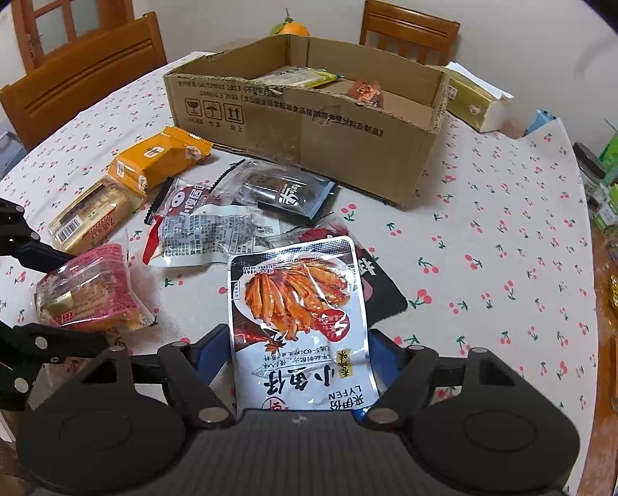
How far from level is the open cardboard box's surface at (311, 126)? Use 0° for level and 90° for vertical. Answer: 90°
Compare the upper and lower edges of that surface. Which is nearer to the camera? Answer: upper
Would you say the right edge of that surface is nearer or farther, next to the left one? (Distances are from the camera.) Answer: nearer
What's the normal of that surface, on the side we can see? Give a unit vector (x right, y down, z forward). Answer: [-0.42, 0.71, -0.57]
